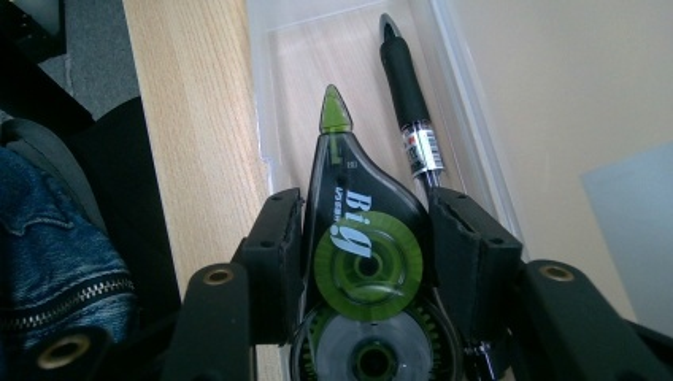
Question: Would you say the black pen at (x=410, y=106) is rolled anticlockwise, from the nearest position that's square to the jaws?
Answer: yes

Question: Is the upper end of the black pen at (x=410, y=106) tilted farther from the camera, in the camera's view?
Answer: yes

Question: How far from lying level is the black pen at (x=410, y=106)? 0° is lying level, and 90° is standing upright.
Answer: 3 deg

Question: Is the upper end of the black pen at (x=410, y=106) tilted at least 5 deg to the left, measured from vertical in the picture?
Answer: yes

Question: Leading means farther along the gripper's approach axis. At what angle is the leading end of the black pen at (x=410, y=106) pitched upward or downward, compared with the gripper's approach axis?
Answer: upward by 56 deg

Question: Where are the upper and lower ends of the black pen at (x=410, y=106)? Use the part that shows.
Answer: (x=385, y=14) and (x=433, y=191)

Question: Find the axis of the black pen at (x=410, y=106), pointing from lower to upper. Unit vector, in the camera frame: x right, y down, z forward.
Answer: x=-0.18, y=-0.95, z=0.26

